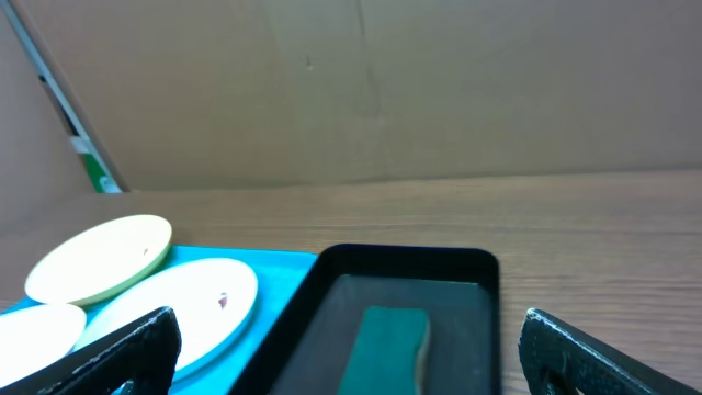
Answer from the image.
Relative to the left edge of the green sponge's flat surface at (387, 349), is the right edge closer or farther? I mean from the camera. Closer.
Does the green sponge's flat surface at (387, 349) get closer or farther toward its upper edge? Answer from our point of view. Farther.
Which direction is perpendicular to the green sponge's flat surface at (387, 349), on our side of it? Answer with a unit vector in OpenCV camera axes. [-0.18, -0.89, -0.42]
